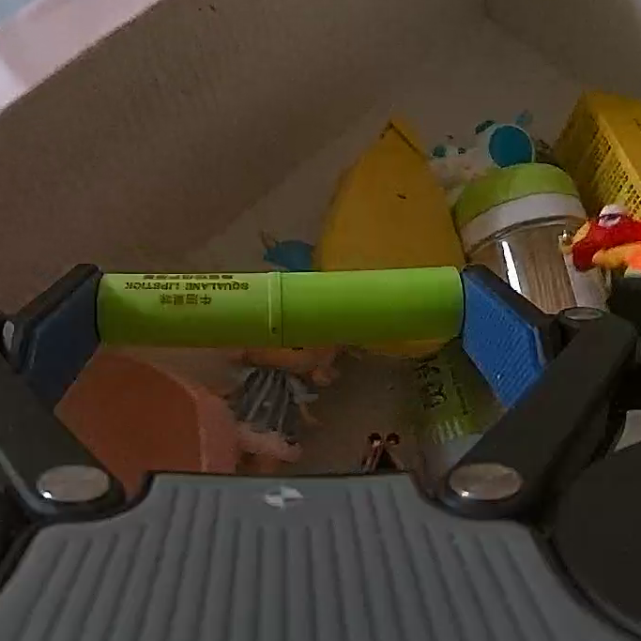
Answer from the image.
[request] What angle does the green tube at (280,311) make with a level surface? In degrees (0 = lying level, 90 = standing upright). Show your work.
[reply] Ends: right (463,300); left (97,311)
Axis, left to right (right, down, forward): [1.00, -0.04, 0.05]
Up: [0.01, -0.35, -0.94]
Result: 2 degrees
